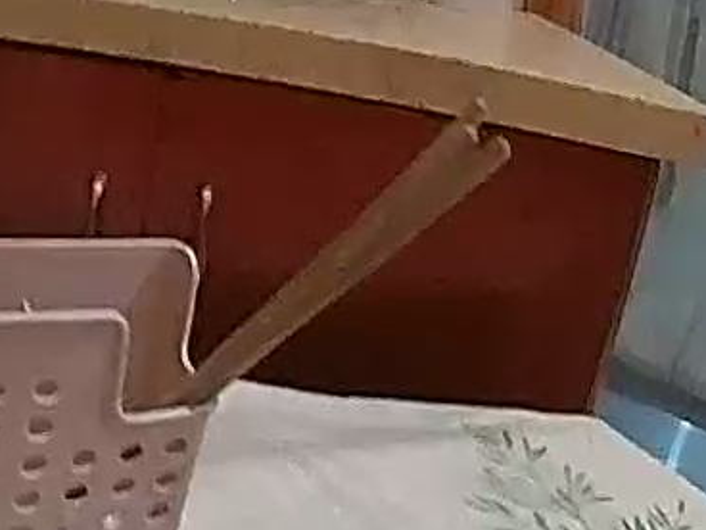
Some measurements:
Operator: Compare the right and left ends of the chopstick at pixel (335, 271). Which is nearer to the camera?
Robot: The right end
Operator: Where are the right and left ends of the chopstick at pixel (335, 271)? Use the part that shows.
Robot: (495, 127) and (169, 410)
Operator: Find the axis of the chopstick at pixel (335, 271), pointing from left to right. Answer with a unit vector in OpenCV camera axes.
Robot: [0.74, -0.61, -0.28]
